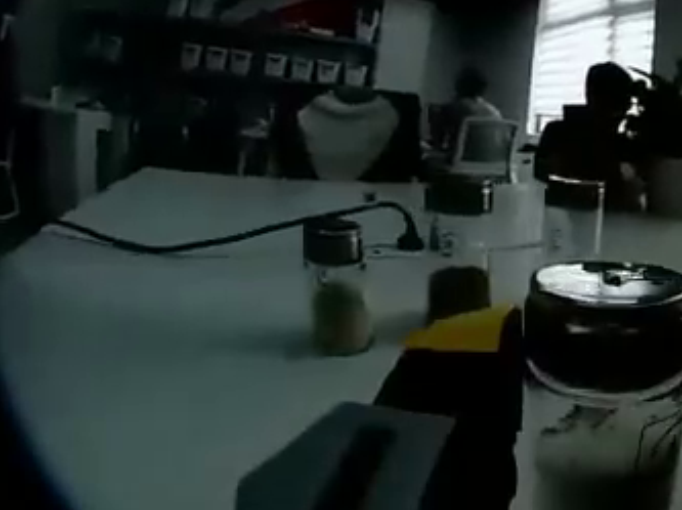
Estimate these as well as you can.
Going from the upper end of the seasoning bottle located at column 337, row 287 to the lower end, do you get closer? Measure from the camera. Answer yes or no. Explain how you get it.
Ends: lower column 349, row 354; upper column 330, row 219
Axis, upper to lower (right, down, forward): [0.06, 0.96, 0.28]
Result: no

